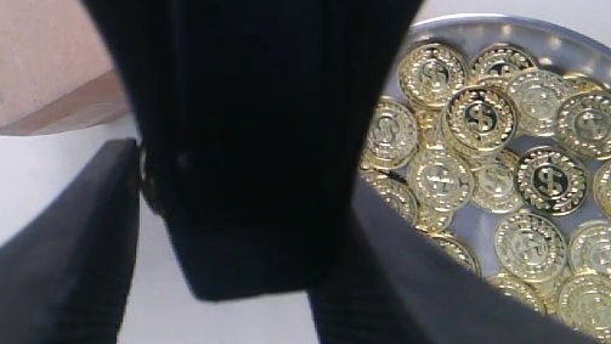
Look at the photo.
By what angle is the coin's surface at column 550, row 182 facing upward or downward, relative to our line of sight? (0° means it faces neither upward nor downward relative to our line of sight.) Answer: Downward by 9°
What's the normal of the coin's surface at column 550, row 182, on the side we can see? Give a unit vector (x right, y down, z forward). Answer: x=-0.33, y=0.14, z=-0.93
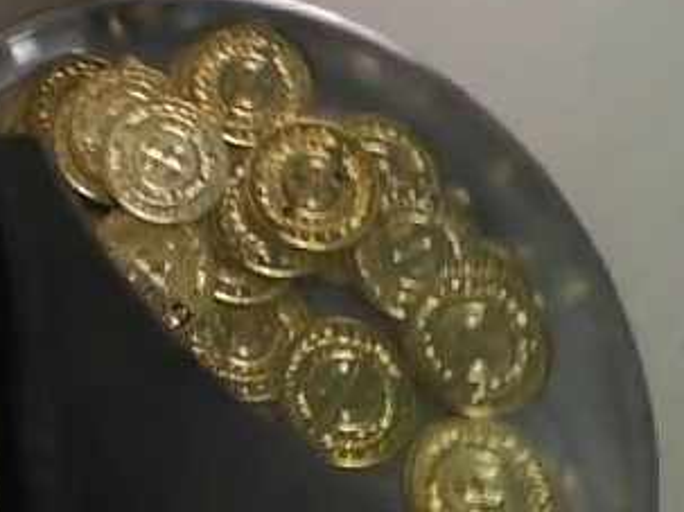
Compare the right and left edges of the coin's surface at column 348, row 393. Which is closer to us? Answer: The left edge
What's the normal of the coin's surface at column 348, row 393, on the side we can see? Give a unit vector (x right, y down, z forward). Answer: x=0.20, y=-0.16, z=-0.97
